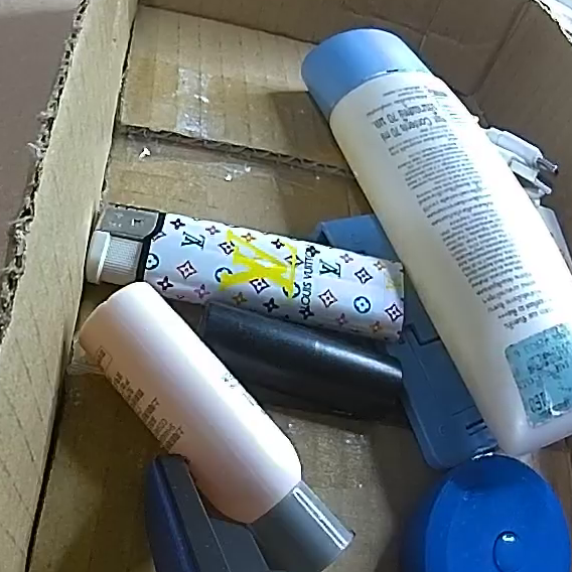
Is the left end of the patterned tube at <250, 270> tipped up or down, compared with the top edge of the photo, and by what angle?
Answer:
Up by 12°
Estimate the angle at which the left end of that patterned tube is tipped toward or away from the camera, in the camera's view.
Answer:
Toward the camera by 4°
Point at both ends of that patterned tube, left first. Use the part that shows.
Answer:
<91, 238> and <407, 306>
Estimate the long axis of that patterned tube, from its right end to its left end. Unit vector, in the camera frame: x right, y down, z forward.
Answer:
x=-0.97, y=-0.20, z=-0.12
